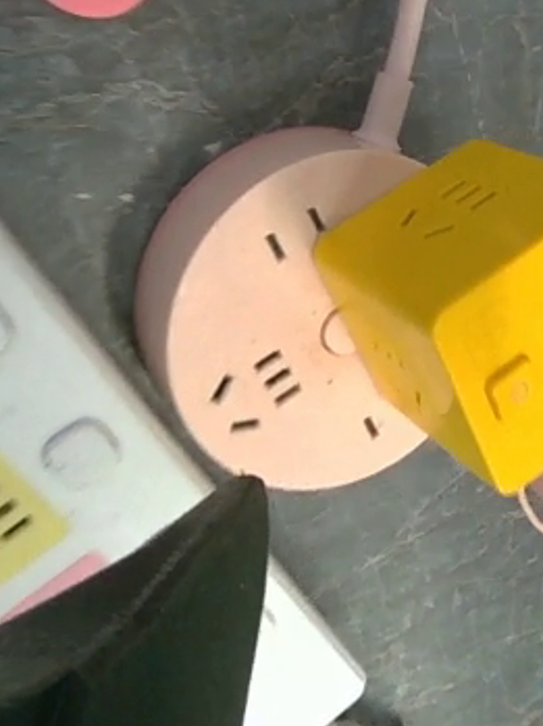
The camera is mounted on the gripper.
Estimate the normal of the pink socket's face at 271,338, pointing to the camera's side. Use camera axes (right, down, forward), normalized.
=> x=0.37, y=0.38, z=-0.85
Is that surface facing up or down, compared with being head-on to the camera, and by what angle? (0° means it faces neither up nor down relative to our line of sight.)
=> 23° down
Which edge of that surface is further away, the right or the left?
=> right
